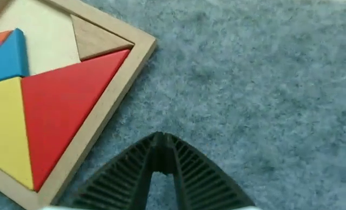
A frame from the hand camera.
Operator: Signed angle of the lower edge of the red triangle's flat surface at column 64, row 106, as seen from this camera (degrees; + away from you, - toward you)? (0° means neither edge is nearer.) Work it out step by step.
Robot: Normal (right, down, forward): x=-0.07, y=-0.21, z=-0.98
Result: -14
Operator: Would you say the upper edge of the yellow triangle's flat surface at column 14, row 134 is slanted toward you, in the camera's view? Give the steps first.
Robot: Normal (right, down, forward): x=-0.09, y=-0.21, z=-0.97
Result: no
